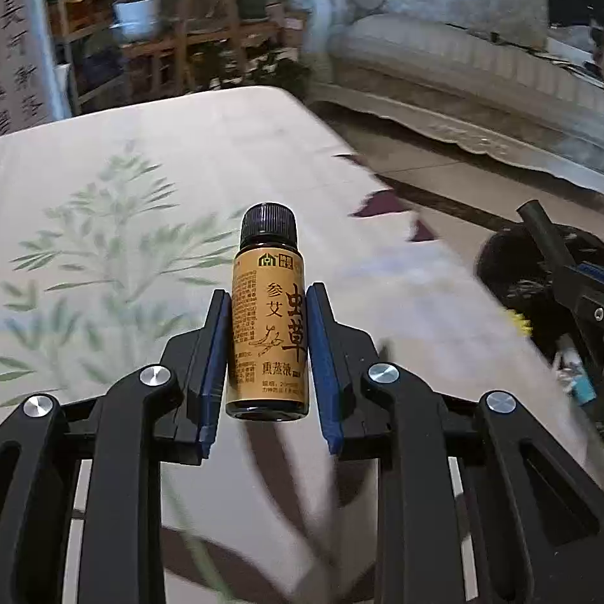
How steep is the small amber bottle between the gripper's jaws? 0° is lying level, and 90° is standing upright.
11°
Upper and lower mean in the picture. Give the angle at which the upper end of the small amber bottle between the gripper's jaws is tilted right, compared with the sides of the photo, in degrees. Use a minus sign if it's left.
-1
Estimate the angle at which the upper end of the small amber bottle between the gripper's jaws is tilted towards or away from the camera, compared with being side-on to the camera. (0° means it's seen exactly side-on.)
26° away from the camera
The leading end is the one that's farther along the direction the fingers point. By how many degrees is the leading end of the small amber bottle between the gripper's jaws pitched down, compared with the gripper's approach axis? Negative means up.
-35
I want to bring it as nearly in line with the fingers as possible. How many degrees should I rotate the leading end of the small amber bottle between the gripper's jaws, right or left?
turn it 1° right
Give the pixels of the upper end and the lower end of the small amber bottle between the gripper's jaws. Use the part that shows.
(265, 202) and (268, 420)
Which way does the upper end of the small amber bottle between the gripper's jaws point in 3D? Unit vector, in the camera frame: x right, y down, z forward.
[-0.06, -0.90, 0.43]
